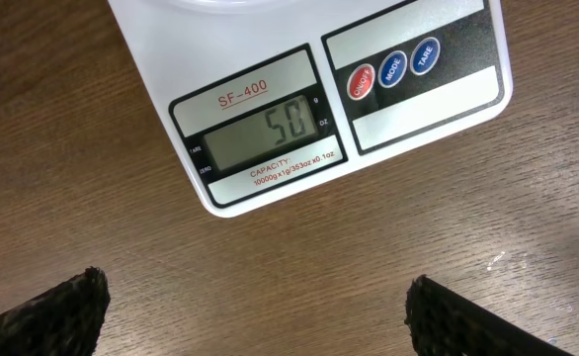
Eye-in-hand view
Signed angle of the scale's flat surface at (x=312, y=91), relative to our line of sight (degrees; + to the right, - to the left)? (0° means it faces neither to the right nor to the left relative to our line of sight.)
8
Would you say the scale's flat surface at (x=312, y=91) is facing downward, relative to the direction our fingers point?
no
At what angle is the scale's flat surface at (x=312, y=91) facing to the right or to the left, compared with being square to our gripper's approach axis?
1 deg left
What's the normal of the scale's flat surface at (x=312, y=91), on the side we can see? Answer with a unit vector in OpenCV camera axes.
[0.06, 0.27, -0.96]
